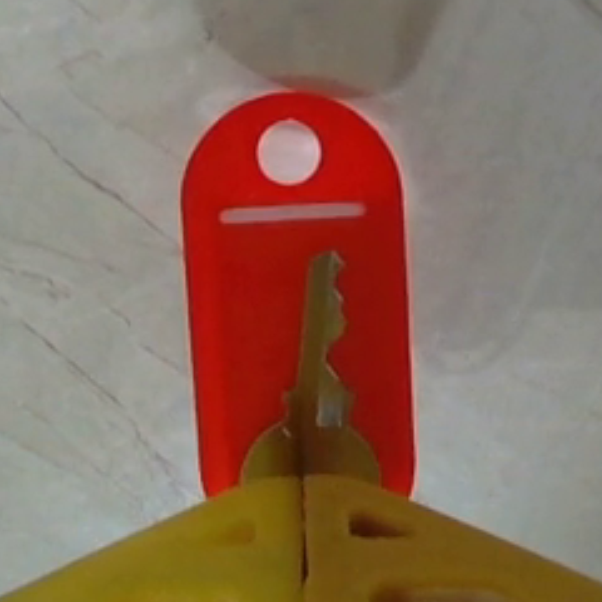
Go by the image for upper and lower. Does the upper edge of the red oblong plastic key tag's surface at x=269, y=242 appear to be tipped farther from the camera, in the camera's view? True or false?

false

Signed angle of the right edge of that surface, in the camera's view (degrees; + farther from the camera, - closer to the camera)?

-4

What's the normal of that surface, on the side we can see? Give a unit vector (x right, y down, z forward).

[-0.03, 0.45, -0.89]

